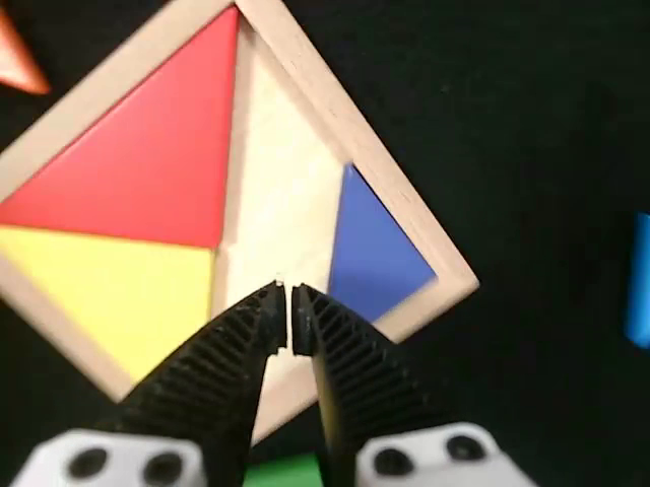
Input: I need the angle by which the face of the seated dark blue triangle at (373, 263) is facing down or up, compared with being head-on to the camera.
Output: 17 degrees down
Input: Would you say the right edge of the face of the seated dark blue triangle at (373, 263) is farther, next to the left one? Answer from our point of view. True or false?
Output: True
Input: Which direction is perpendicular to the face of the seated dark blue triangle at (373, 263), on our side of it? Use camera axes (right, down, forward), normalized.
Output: (0.13, 0.24, -0.96)
